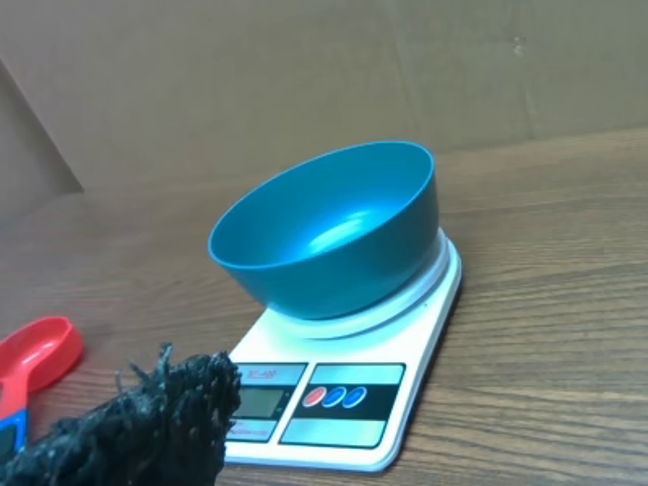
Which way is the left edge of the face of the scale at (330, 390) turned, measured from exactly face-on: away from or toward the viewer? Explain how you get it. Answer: Normal (right, down, forward): x=-0.42, y=-0.74, z=-0.53
Result: Away from the viewer.
